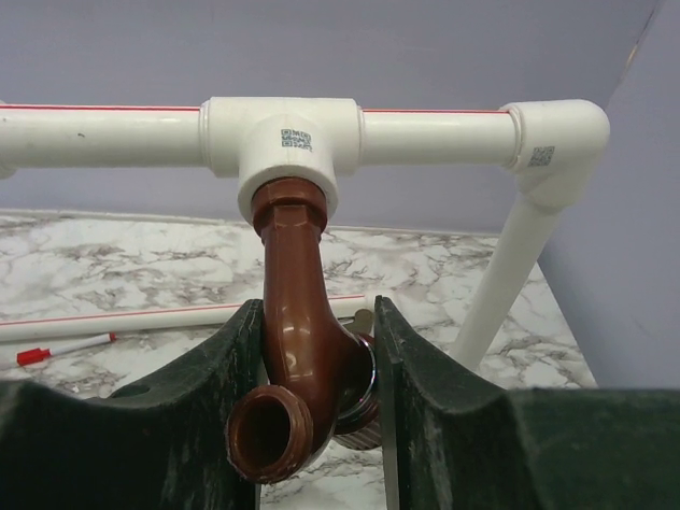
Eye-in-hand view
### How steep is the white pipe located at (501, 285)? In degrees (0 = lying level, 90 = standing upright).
89 degrees.

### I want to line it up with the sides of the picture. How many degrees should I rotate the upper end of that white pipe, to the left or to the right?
Turn it to the left by 27 degrees.

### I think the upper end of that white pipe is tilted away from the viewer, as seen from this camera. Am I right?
Nope.

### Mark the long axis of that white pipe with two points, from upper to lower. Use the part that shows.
(542, 203) and (461, 364)

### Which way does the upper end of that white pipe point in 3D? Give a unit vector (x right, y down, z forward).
[0.06, -0.70, -0.71]

